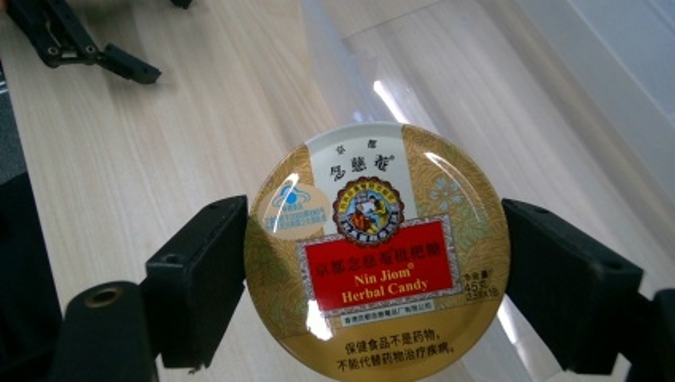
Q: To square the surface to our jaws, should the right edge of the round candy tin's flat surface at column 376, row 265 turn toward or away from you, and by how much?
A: Turn it away from me by 2 degrees
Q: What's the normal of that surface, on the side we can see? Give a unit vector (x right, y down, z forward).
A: x=-0.02, y=-0.03, z=-1.00
